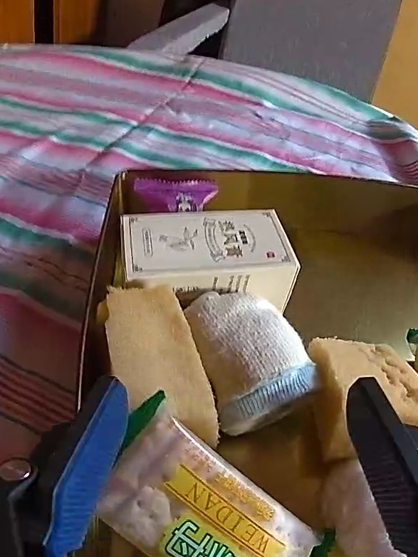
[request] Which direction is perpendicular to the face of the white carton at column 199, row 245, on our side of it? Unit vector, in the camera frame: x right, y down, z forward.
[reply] (0.11, -0.66, -0.74)
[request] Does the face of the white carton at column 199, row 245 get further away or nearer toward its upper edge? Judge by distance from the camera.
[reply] Further away.
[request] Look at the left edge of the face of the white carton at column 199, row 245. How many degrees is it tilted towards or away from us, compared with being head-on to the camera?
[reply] Towards us by 8 deg.
